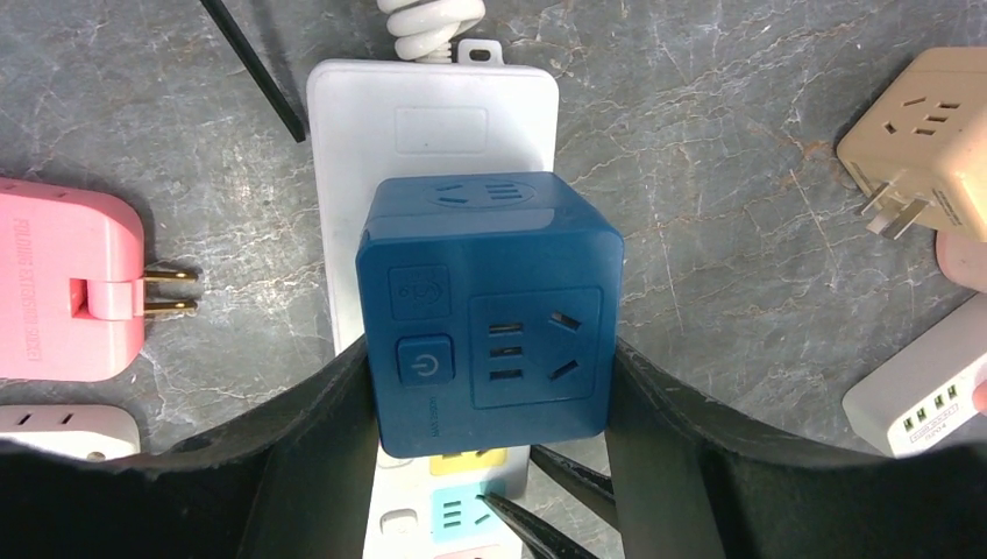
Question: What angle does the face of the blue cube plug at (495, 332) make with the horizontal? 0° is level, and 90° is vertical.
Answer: 7 deg

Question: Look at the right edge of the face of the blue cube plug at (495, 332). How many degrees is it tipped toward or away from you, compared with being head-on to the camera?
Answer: 8 deg away

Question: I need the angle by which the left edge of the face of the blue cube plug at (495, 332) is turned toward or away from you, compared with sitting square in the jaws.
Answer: 8 deg toward

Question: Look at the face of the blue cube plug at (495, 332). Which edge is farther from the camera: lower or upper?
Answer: Lower

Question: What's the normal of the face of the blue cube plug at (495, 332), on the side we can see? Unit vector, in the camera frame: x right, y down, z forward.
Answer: [0.12, 0.37, -0.92]

